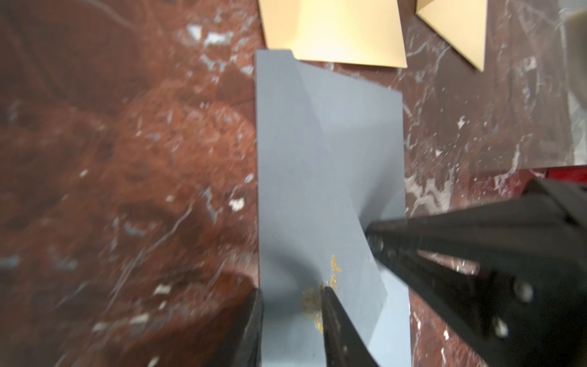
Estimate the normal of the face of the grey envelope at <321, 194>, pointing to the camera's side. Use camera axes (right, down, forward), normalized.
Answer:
[0.47, -0.04, -0.88]
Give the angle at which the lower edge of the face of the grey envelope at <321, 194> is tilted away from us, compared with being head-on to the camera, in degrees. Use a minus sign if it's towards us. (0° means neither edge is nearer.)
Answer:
0
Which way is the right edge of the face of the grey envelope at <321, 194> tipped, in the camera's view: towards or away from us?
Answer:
Away.
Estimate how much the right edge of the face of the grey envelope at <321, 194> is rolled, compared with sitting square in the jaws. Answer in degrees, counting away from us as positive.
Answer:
28
